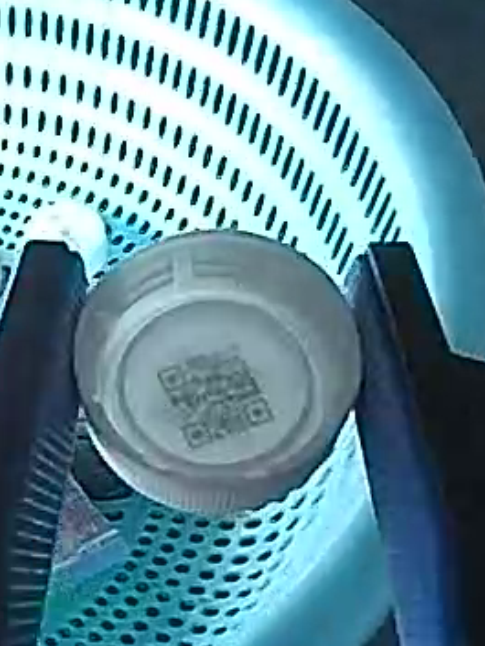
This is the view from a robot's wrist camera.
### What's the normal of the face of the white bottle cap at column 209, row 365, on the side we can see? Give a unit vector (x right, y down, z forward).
(0.00, -0.25, -0.97)

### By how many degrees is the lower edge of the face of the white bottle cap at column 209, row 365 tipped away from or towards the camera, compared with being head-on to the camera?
13° towards the camera

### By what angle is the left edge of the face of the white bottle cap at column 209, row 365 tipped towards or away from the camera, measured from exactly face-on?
2° away from the camera

